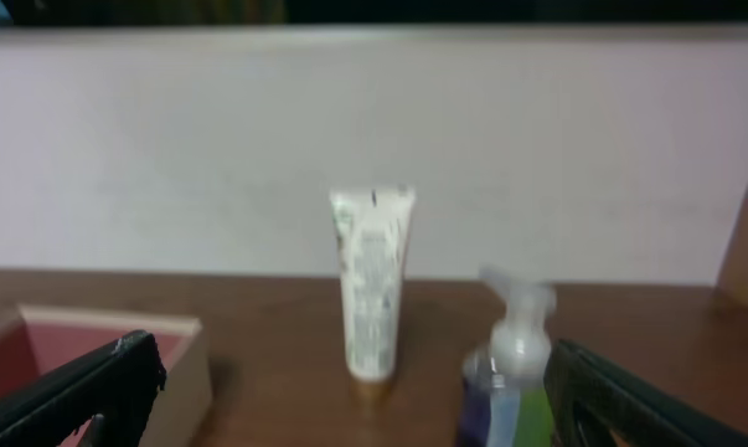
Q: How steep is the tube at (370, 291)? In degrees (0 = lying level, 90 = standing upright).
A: 85°
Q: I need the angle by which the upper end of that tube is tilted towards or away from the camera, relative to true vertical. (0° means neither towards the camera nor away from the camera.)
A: Away by 5°
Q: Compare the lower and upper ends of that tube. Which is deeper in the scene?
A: Lower
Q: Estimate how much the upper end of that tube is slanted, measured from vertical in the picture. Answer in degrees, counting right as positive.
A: -1
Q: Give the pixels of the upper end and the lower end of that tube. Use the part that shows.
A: (369, 188) and (371, 402)
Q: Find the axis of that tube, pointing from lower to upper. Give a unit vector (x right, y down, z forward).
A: x=-0.01, y=-0.97, z=-0.26
